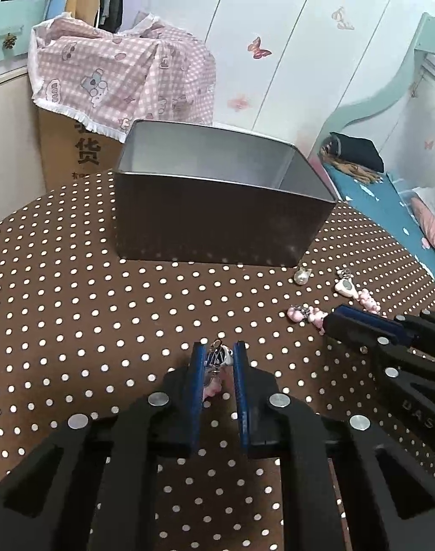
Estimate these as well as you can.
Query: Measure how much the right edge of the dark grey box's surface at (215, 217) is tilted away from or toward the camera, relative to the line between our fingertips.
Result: 8 degrees away.
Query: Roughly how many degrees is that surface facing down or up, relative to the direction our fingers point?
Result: 39 degrees down.
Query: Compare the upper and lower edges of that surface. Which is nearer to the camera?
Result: Upper.
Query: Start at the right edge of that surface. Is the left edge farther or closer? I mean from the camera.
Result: Closer.
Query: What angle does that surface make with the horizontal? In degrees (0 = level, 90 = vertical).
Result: 89 degrees.
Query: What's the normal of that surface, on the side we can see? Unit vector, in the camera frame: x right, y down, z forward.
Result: [0.13, 0.79, -0.60]
